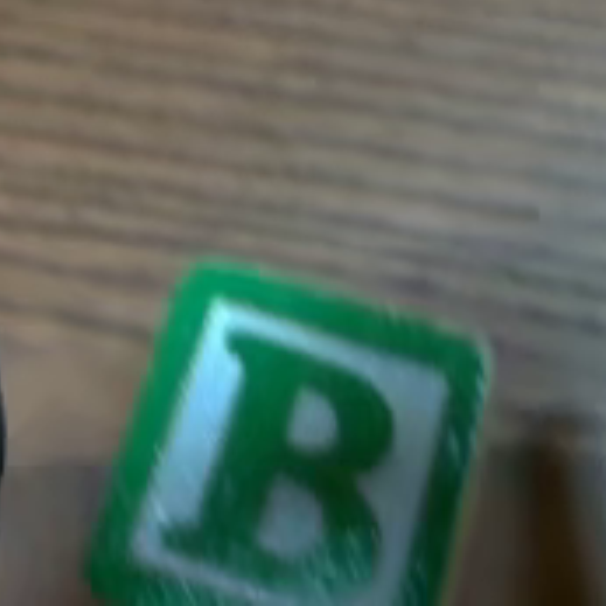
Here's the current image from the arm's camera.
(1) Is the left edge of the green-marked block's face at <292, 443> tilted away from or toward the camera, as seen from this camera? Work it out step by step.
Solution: Normal (right, down, forward): (-0.14, -0.20, -0.97)
Result: Away
